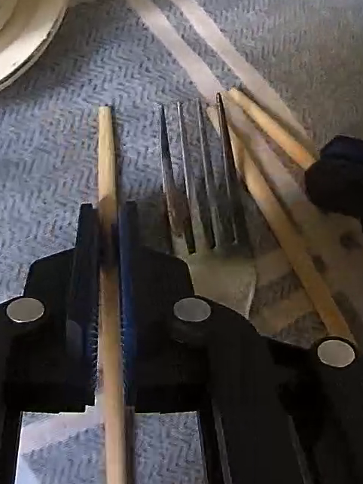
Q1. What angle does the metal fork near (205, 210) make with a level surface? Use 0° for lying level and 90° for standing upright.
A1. 0°.

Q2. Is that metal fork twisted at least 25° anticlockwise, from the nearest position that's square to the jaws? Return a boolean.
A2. False

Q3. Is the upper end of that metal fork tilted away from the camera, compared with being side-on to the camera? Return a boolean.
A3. True

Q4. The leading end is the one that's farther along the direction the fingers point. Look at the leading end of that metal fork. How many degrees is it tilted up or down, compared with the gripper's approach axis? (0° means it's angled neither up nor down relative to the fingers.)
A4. Up by 46°.

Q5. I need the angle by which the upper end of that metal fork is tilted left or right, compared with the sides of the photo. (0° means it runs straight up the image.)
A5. Left by 15°.

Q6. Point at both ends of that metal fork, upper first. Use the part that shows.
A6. (173, 102) and (233, 319)

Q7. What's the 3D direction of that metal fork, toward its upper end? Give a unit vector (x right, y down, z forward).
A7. (-0.24, -0.96, 0.17)

